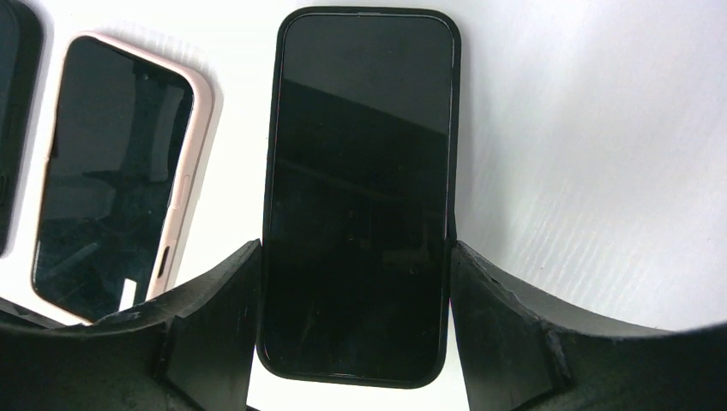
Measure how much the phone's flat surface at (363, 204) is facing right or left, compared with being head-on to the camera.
Left by 3°
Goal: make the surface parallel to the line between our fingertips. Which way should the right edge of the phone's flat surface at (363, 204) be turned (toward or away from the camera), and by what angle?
Turn it away from the camera by 3°
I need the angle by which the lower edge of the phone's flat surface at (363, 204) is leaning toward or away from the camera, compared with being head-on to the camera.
Toward the camera by 2°
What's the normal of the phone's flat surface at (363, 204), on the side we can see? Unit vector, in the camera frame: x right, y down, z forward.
[-0.05, -0.03, -1.00]
